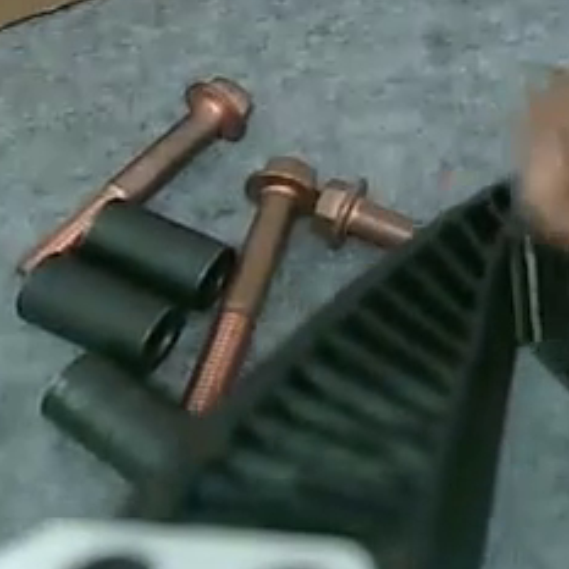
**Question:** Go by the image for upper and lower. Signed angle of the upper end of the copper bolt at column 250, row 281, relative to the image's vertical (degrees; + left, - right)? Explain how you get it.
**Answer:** Ends: upper column 294, row 159; lower column 202, row 414
Result: -20

